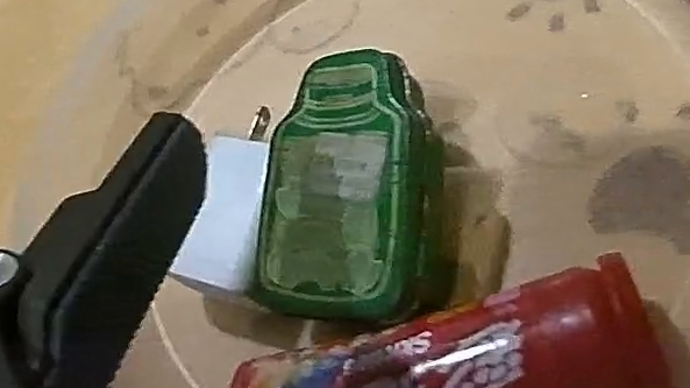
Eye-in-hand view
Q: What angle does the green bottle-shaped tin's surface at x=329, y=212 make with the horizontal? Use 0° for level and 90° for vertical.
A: 15°
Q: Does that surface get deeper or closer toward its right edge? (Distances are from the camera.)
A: Closer
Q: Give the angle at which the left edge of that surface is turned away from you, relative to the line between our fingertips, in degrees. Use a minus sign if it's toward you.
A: 23
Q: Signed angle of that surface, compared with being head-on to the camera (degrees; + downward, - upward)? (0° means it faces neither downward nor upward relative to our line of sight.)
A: -16
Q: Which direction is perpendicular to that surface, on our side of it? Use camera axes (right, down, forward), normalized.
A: (-0.52, -0.25, -0.82)
